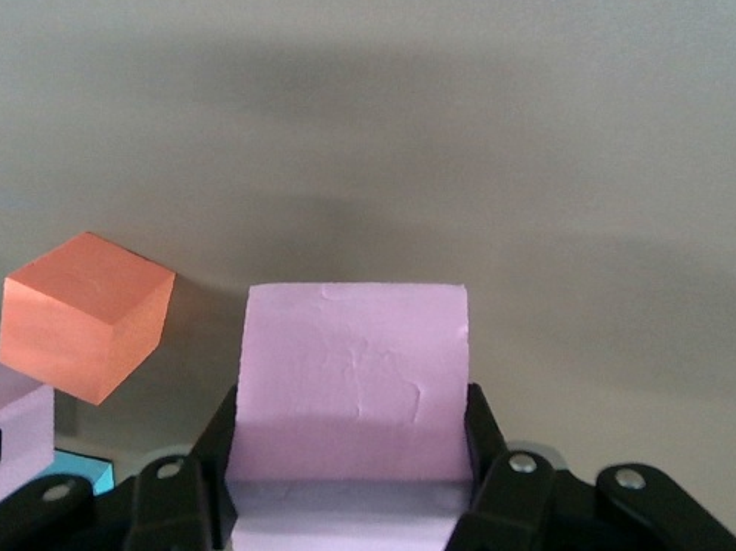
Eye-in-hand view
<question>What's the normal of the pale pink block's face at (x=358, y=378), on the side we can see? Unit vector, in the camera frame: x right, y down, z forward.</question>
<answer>x=-0.04, y=-0.40, z=-0.91</answer>
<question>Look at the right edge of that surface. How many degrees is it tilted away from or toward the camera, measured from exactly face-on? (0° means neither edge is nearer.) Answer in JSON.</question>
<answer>{"direction": "toward", "degrees": 3}</answer>
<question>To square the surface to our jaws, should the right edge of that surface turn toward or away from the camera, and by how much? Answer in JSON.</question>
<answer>{"turn": "none", "degrees": 0}</answer>
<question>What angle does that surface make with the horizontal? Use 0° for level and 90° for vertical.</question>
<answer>53 deg</answer>
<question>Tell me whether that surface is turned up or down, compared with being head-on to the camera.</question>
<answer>Up</answer>
